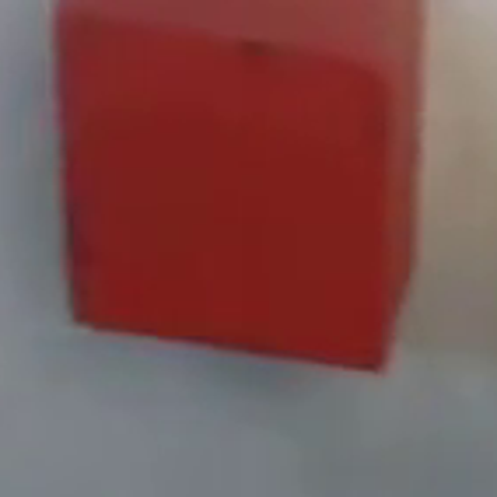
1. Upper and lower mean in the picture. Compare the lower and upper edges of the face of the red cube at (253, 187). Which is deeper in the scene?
Lower.
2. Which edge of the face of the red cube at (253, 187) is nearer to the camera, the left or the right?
Right.
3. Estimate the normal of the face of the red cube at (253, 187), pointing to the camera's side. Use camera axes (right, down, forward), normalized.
[-0.20, 0.38, -0.91]
